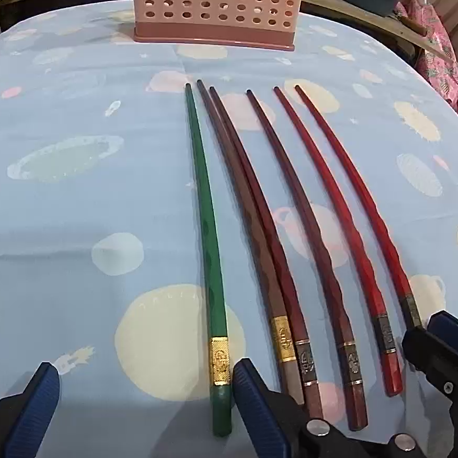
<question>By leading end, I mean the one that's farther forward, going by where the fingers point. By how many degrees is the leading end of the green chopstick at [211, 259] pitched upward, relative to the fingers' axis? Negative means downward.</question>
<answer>47</answer>
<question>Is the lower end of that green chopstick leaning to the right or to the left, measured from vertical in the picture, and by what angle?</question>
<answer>6° right</answer>
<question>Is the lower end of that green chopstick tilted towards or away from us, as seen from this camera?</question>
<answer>towards</answer>
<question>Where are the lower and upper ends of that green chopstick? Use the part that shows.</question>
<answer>[221, 436] and [187, 83]</answer>
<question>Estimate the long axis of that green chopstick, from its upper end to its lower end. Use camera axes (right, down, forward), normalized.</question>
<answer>(0.12, 0.81, -0.58)</answer>
